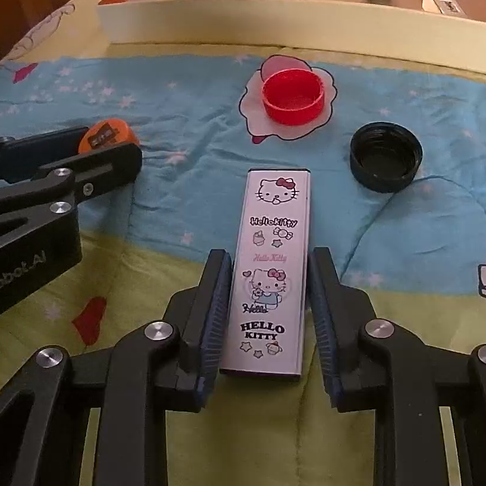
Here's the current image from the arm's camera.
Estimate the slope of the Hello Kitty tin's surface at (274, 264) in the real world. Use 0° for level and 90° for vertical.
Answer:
2 deg
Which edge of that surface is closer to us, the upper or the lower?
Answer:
lower
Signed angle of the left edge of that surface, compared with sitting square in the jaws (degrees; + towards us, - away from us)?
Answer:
-5
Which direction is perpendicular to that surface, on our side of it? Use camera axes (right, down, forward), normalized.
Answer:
x=-0.15, y=-0.48, z=-0.86
